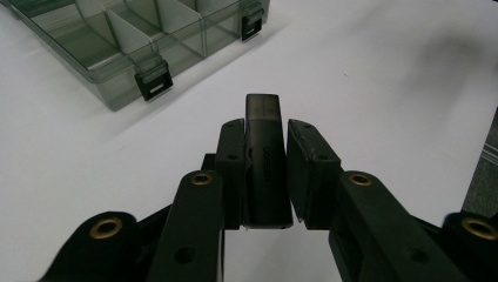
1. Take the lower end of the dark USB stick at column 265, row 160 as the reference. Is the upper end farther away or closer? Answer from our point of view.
farther away
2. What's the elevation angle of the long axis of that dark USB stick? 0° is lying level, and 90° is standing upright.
3 degrees
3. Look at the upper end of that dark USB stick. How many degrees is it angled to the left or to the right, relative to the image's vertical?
3 degrees left
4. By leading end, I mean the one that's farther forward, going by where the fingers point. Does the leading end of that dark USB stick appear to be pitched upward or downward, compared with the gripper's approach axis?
up
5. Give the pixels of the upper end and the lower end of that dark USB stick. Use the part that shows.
column 261, row 93 and column 269, row 228
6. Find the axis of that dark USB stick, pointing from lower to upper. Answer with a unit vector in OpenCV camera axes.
(-0.02, -0.84, 0.55)
